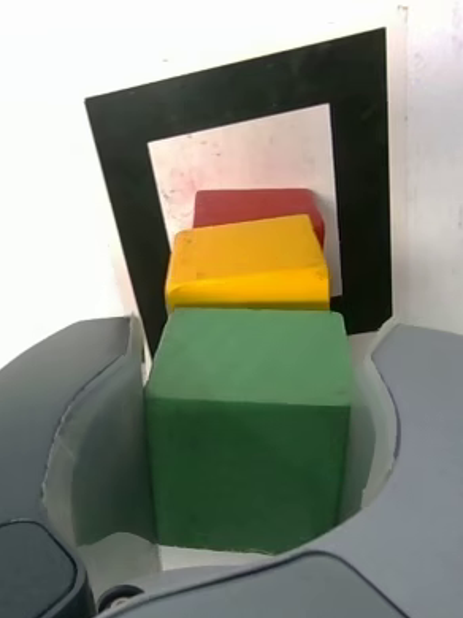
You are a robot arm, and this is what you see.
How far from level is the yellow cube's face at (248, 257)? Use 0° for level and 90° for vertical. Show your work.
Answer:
Normal (right, down, forward): (-0.08, -0.86, -0.51)
Up: (0.02, 0.45, -0.89)
Result: 86 degrees.
